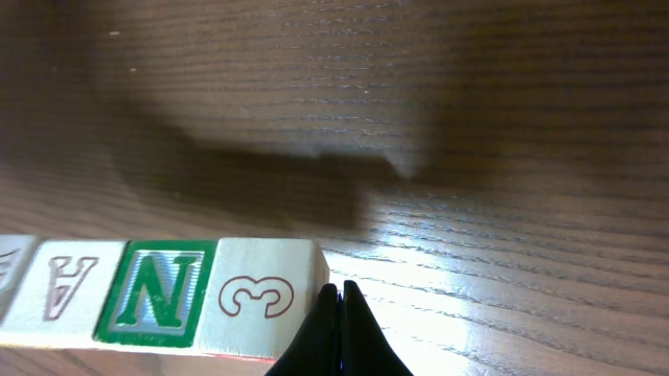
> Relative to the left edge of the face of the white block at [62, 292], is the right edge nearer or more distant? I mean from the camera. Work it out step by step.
Normal (right, down, forward): [-0.22, -0.45, -0.86]
Result: nearer
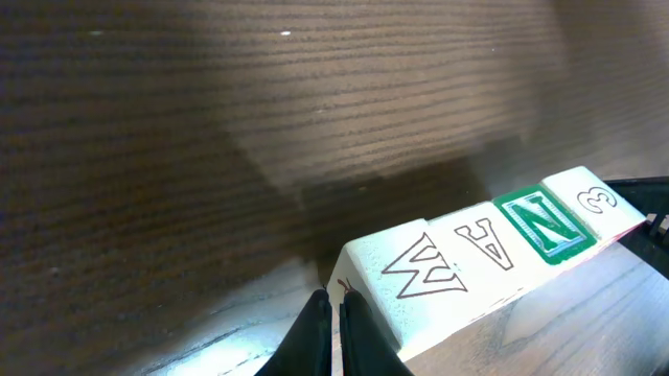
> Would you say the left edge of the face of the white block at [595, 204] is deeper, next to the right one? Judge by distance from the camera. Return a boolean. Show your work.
Normal (right, down, forward): [0.28, -0.56, -0.78]
Result: false
